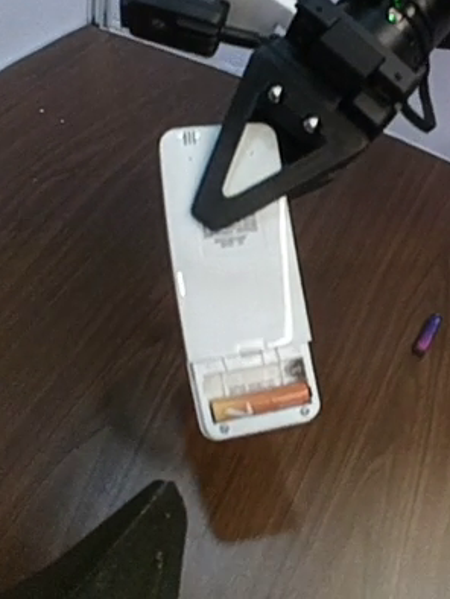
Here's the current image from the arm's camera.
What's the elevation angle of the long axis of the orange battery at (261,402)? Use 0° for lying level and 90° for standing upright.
8°
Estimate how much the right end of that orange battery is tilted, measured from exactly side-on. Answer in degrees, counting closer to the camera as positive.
-4
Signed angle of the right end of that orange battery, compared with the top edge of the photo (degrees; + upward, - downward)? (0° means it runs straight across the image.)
12
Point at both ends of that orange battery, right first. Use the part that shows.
(309,391) and (212,412)
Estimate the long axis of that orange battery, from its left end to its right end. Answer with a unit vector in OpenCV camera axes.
x=0.98, y=-0.18, z=0.04
